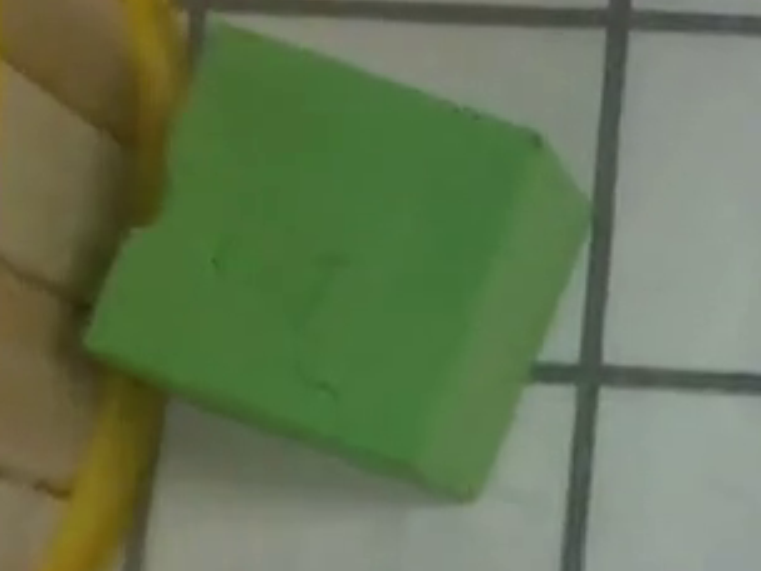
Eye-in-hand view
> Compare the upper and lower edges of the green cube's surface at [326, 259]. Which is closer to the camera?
The lower edge.
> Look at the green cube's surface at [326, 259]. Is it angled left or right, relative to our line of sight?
Left.
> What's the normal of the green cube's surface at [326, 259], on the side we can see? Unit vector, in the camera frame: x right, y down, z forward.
x=-0.19, y=-0.27, z=-0.94
